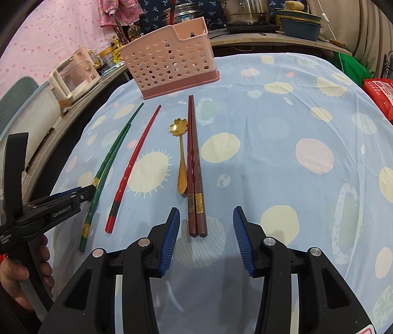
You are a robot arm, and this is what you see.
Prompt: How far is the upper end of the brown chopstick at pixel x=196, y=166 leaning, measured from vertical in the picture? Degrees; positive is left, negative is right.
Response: 4

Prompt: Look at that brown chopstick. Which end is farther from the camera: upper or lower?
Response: Upper

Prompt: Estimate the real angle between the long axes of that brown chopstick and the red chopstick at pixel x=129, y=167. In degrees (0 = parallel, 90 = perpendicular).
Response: 11 degrees

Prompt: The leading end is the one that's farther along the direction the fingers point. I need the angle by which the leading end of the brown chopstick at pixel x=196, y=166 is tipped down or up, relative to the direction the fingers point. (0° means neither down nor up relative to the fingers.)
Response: 39 degrees up

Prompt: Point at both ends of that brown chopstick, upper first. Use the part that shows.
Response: x=191, y=95 and x=202, y=237

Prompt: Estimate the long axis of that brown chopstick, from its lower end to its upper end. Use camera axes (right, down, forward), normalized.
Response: x=-0.06, y=-0.78, z=0.63

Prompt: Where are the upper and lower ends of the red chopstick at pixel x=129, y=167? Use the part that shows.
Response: x=160, y=105 and x=108, y=233

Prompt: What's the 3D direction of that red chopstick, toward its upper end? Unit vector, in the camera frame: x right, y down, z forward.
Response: x=0.13, y=-0.81, z=0.58

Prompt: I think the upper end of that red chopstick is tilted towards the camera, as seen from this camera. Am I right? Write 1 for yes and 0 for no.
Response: 0

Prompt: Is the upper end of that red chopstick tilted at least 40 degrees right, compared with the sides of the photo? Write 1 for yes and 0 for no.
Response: 0

